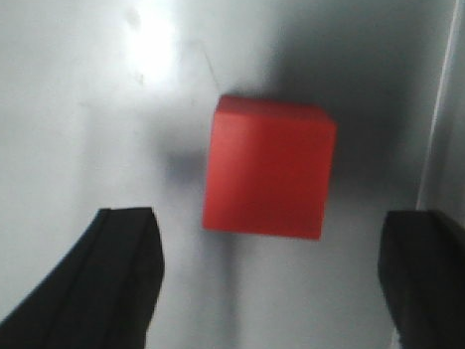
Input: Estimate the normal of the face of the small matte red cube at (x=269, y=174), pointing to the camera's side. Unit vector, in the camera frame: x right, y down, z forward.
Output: [-0.05, 0.26, -0.97]
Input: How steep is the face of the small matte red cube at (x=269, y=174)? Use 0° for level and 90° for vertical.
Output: 2°.
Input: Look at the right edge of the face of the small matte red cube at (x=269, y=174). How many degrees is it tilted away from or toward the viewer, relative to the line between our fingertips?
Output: 0°.
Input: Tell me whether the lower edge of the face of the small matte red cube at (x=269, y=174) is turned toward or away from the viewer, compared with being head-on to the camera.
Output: Away.
